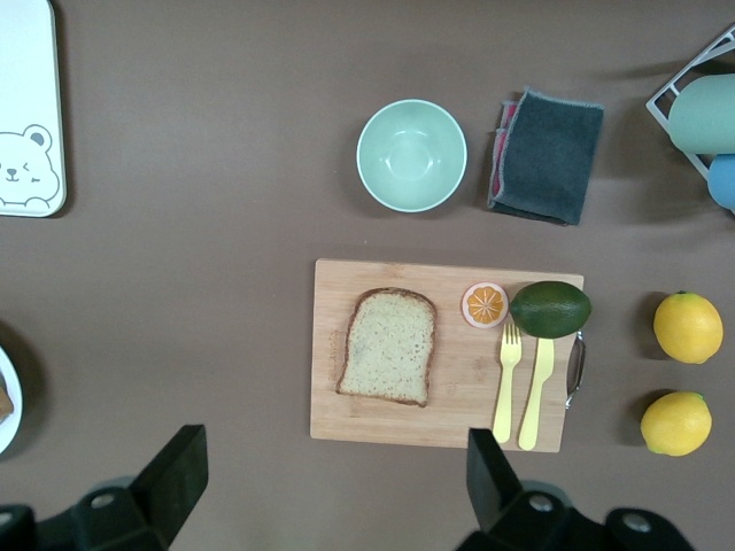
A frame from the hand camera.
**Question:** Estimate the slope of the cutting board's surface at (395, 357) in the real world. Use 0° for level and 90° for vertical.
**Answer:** 1°

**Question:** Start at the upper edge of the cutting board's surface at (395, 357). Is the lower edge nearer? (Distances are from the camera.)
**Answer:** no

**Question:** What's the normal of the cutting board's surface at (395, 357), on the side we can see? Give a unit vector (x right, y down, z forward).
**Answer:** [-0.04, 0.17, -0.98]

